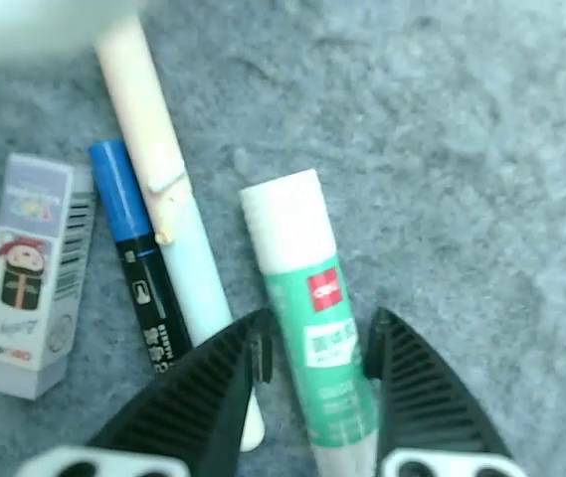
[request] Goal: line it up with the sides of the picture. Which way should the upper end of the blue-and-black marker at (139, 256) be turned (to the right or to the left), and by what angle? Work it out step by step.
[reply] Ends: upper (104, 141); lower (173, 368)
Result: turn it right by 17 deg
